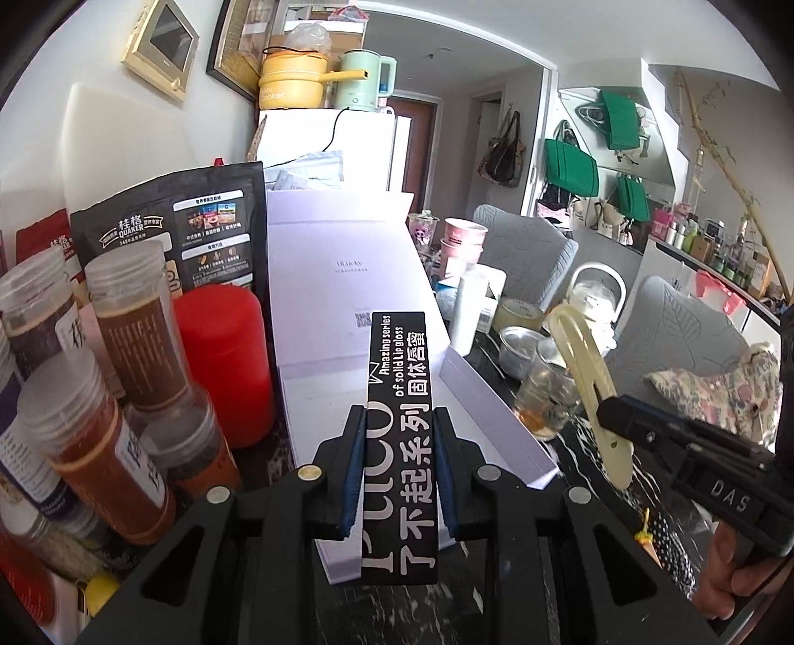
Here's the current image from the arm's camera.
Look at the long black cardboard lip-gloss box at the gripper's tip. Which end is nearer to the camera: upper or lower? Lower.
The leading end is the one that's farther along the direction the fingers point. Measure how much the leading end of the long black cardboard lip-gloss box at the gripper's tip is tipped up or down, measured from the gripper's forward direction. Up by 33 deg.
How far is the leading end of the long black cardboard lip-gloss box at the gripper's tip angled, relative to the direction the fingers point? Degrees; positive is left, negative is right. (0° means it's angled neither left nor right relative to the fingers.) 0
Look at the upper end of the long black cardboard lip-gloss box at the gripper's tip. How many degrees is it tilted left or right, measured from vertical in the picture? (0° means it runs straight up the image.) Left by 1 deg.
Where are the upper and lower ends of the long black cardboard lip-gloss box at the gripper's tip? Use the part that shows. (397,311) and (402,585)
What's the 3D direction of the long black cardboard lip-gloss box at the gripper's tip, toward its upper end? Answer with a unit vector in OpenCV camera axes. x=-0.01, y=-0.72, z=0.70
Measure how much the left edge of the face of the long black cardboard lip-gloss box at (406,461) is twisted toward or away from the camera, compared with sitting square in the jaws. Away by 1 deg.
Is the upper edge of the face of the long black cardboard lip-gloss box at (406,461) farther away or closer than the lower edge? Farther away.
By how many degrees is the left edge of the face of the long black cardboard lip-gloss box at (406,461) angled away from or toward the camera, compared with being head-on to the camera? Toward by 2 deg.
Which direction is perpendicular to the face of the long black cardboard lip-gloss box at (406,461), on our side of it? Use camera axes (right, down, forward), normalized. x=0.01, y=-0.69, z=-0.72
